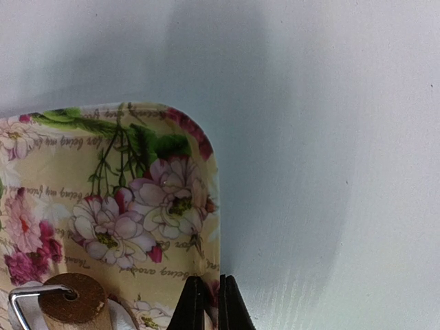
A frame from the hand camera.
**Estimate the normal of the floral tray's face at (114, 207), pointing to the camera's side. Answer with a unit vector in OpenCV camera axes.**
[0.00, 0.12, -0.99]

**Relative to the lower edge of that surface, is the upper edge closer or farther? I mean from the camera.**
Closer.

